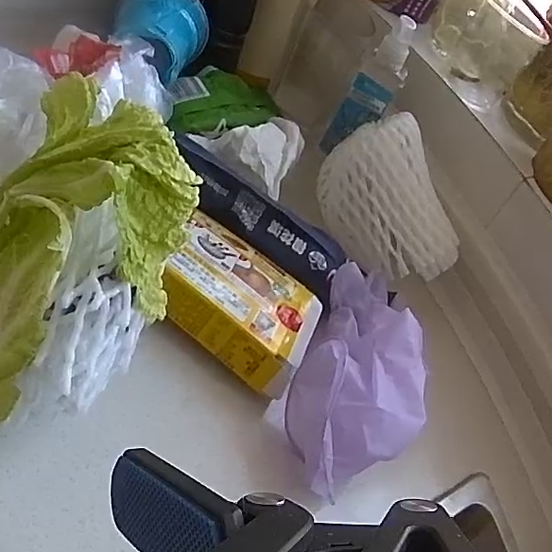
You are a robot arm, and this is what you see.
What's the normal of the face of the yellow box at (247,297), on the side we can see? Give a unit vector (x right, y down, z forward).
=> [0.57, -0.60, -0.55]
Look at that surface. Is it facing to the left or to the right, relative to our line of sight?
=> To the right
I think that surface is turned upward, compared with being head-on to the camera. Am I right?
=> Yes
